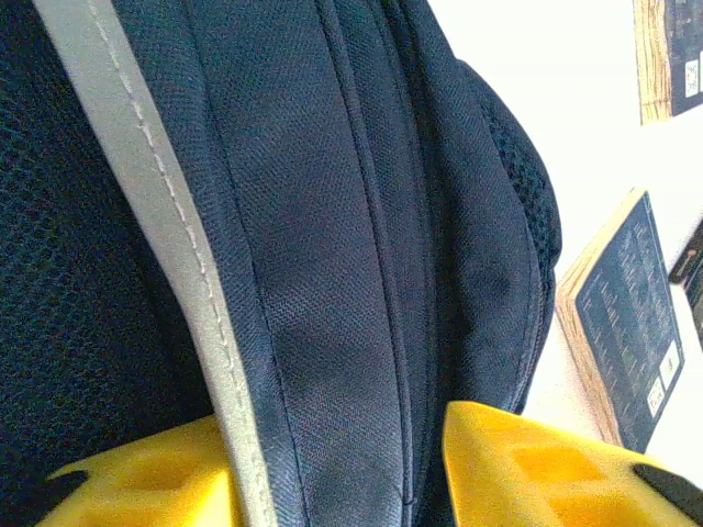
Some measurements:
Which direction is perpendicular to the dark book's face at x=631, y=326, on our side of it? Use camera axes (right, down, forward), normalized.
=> (0.57, 0.07, -0.82)
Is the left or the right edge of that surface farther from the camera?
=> Right
